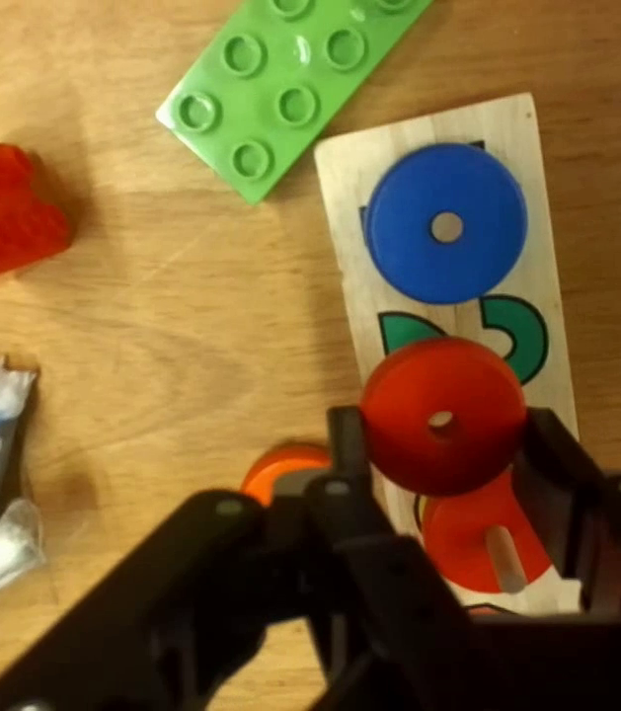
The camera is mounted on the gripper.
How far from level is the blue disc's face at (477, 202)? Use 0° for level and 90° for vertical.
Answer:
1 degree
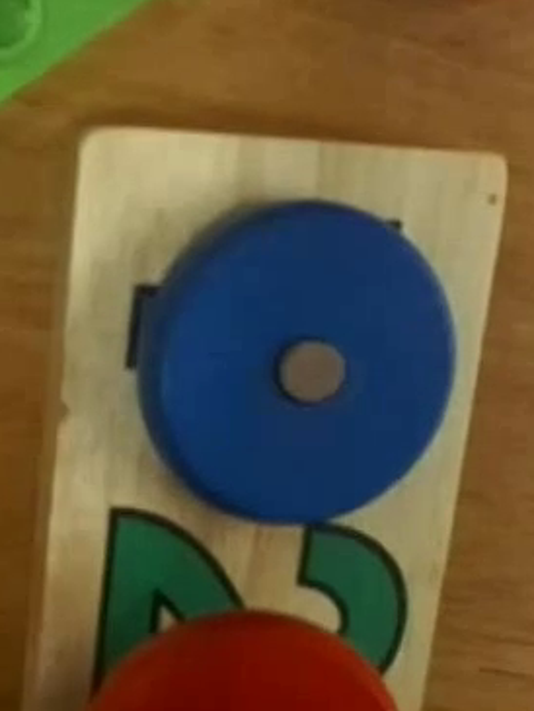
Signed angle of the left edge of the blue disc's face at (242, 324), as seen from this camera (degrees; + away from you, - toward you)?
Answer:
-15
